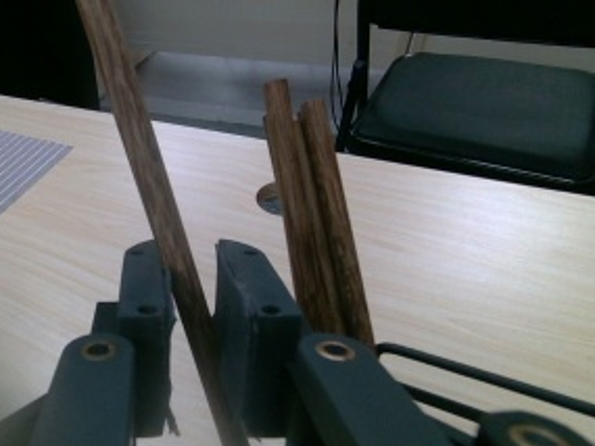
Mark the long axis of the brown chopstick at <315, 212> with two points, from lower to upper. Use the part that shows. <344, 348> and <286, 76>
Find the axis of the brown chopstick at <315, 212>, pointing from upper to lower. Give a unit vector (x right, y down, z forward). (0.21, 0.97, 0.13)
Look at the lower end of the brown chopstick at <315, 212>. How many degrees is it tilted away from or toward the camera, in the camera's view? 7 deg away from the camera
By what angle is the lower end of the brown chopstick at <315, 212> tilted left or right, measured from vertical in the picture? 12 deg right
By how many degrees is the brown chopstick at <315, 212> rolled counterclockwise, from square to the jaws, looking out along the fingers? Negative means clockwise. 15
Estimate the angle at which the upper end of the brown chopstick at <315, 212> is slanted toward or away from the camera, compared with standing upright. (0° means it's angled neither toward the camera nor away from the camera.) 34 deg away from the camera
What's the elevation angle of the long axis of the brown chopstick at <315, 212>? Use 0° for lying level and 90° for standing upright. 52 deg
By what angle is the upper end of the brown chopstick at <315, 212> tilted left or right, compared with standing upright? 23 deg left
